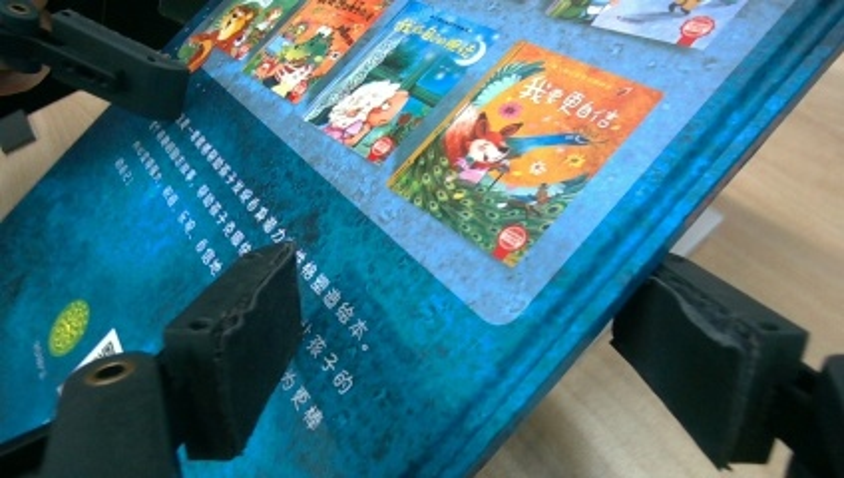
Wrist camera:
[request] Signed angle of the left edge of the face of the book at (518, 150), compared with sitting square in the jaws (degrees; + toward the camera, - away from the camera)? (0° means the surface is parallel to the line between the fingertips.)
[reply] -23
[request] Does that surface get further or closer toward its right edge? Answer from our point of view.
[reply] closer
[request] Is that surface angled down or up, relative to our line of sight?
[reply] up
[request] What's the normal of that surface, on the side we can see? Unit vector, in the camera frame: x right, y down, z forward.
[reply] x=-0.38, y=-0.40, z=-0.83
